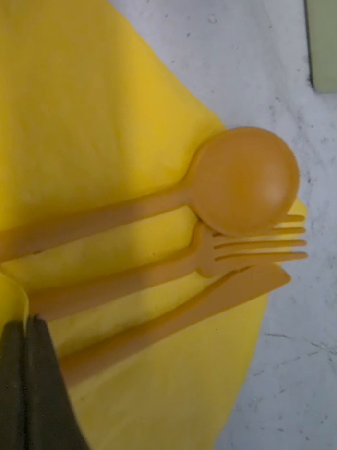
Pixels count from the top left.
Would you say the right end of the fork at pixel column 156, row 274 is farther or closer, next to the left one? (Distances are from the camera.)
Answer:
Farther.
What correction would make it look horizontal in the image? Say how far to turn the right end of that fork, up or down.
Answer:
Turn it 16° down.
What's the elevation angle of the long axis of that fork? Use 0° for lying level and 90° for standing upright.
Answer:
0°.
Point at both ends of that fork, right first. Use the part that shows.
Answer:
column 311, row 229 and column 30, row 309
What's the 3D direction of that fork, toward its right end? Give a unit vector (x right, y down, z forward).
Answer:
(0.71, -0.18, 0.68)
